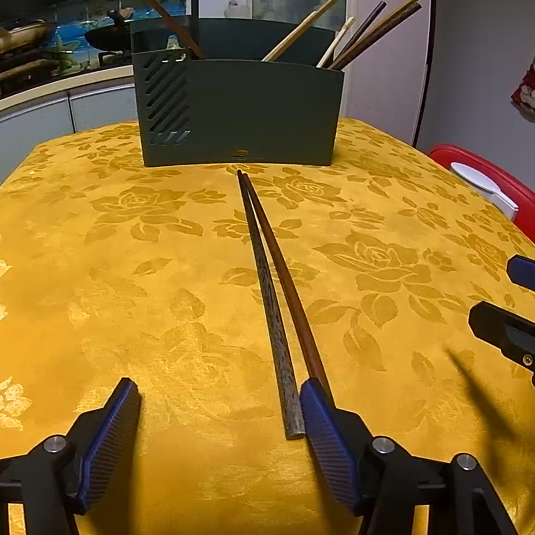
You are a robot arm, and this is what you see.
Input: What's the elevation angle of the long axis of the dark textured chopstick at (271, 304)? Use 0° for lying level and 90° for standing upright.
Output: 1°.
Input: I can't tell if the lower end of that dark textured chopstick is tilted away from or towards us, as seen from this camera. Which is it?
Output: Towards.
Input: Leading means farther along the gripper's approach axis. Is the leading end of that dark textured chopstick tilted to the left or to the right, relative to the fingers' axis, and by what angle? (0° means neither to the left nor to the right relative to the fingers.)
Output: Left by 2°.
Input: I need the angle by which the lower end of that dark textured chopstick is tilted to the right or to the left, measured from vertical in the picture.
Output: Right by 12°.
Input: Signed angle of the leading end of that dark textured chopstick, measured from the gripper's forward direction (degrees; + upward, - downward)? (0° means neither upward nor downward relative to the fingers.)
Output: 31
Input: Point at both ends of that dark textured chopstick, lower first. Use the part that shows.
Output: (296, 438) and (238, 171)
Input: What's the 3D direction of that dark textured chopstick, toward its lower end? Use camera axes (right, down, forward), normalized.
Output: [0.16, 0.63, -0.76]
